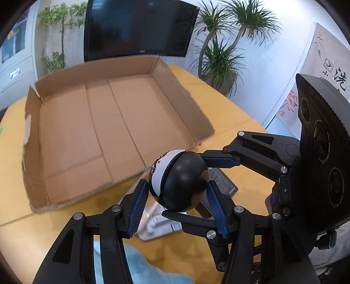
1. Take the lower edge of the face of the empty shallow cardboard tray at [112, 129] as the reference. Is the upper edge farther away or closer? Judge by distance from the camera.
Farther away.
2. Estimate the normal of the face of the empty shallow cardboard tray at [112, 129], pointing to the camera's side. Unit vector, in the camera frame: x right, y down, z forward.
(0.40, -0.42, -0.82)
